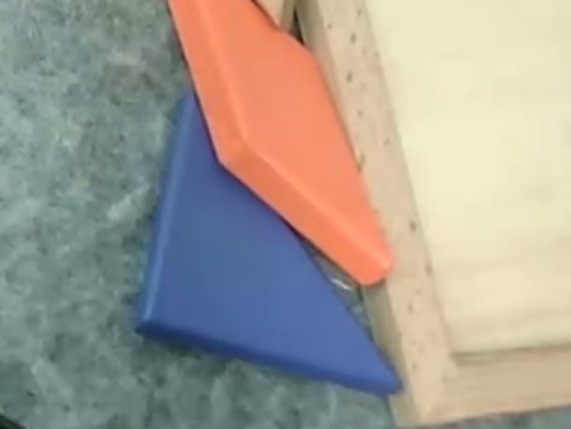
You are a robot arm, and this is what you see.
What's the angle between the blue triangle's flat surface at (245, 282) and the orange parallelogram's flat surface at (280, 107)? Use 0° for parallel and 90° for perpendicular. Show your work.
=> Normal (right, down, forward): (0.44, -0.25, -0.86)
Other normal: (0.69, -0.44, -0.57)
Result: 25°
